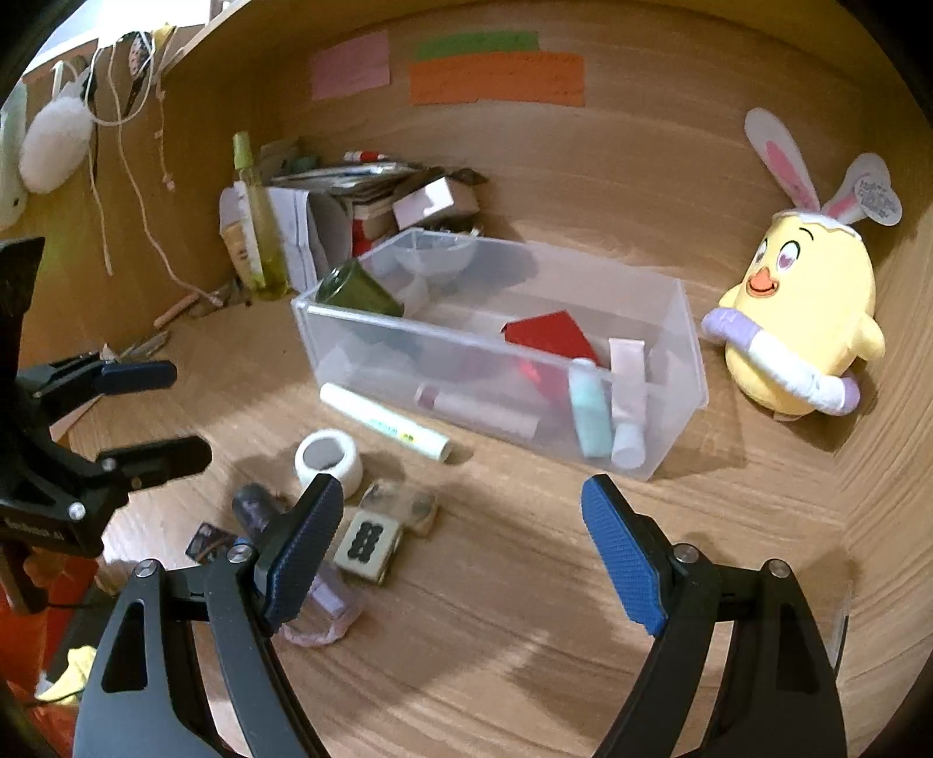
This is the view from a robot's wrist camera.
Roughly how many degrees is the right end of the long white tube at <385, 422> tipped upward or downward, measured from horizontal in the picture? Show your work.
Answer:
Ends: right <451, 453>; left <320, 389>
Result: 26 degrees down.
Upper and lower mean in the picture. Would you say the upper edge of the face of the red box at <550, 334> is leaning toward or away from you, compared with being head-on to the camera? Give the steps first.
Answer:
Normal (right, down, forward): (-0.04, -0.59, -0.81)
Result: Away.
